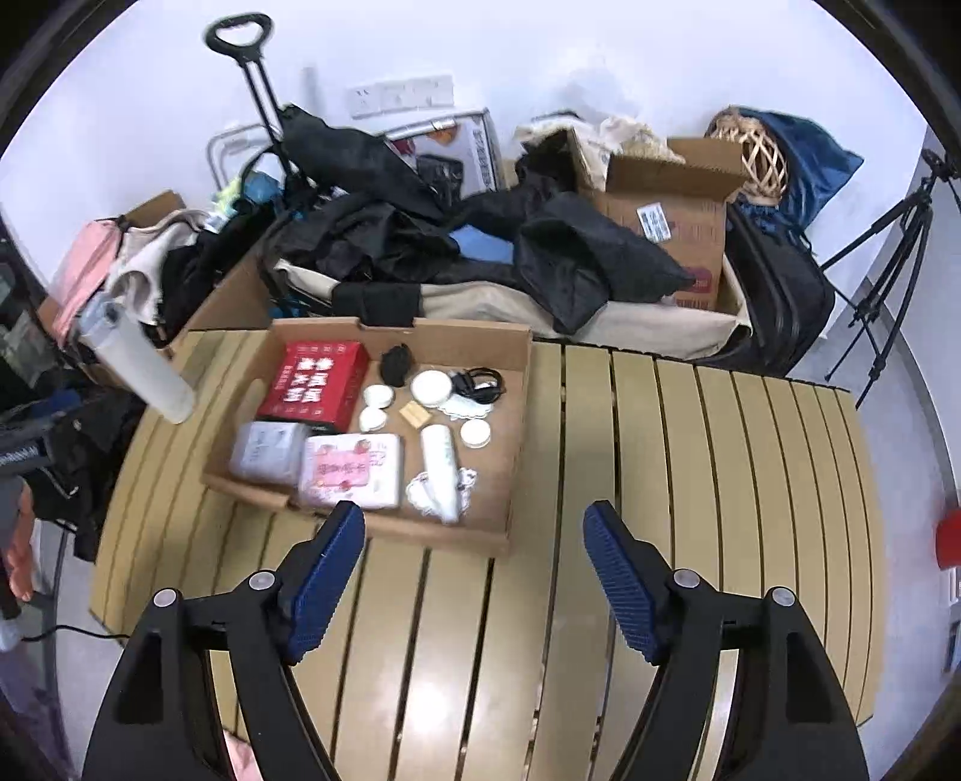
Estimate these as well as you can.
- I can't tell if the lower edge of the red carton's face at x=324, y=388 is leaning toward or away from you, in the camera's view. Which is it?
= toward me
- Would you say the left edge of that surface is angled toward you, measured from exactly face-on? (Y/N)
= N
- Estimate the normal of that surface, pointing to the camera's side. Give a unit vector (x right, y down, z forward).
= x=-0.08, y=-0.54, z=-0.84
